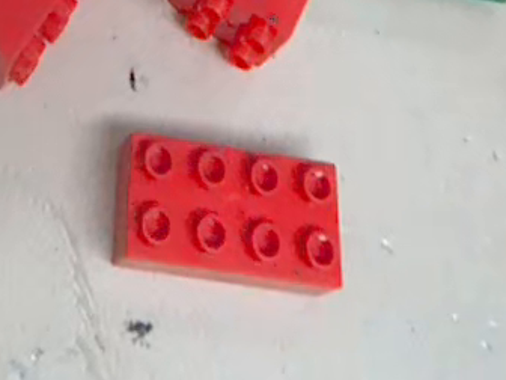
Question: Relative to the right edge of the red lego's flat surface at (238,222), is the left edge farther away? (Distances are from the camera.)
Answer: no

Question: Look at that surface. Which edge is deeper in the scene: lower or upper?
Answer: upper

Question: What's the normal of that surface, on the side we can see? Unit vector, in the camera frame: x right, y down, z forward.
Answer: [0.32, -0.21, -0.92]

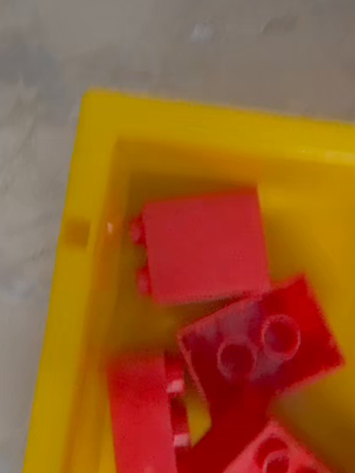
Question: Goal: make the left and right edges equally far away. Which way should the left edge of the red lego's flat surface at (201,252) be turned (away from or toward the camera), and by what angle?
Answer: turn it 3° away from the camera

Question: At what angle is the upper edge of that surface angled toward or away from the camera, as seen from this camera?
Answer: 0°

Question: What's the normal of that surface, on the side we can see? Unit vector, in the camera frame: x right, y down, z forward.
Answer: [0.01, -0.03, -1.00]

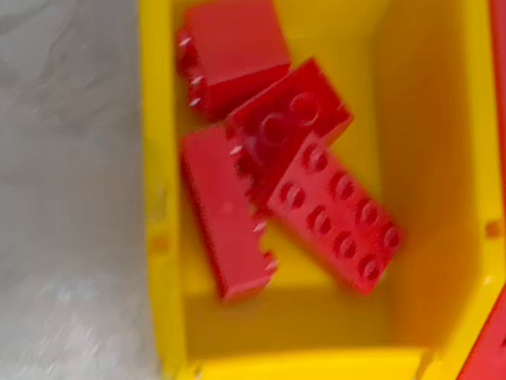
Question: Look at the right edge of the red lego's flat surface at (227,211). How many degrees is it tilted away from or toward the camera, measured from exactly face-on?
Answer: 3° away

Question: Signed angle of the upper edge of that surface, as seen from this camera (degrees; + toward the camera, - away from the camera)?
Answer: -17

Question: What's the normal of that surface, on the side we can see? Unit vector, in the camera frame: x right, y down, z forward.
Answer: [0.09, -0.33, -0.94]

